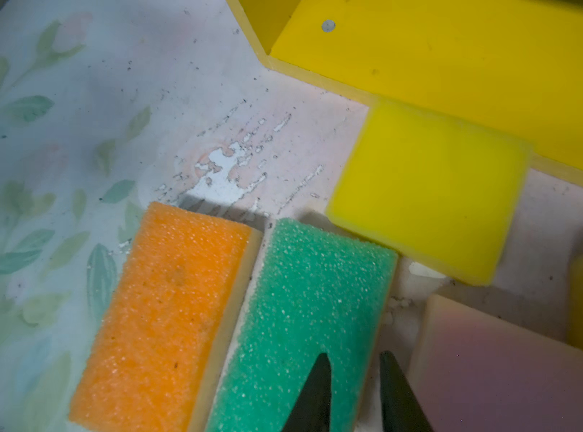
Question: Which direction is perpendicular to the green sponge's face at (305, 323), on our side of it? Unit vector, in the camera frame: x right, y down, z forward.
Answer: x=-0.32, y=-0.25, z=-0.91

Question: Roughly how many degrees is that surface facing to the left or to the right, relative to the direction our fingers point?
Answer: 8° left

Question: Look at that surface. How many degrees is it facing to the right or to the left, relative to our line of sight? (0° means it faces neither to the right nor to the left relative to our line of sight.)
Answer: 16° left

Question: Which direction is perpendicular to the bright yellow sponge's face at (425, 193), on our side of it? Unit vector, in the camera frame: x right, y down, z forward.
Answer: x=-0.40, y=-0.22, z=-0.89

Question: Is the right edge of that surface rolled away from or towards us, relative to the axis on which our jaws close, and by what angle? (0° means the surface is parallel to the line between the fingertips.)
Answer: 10° towards

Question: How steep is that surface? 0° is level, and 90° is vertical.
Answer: 3°

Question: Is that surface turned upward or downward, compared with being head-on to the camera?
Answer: Up

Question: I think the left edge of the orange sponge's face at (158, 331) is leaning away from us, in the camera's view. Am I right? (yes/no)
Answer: Yes

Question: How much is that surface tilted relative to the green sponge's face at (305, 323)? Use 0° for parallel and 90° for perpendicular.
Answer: 1°

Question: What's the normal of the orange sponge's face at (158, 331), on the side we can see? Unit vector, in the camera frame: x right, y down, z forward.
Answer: x=-0.31, y=-0.26, z=-0.92

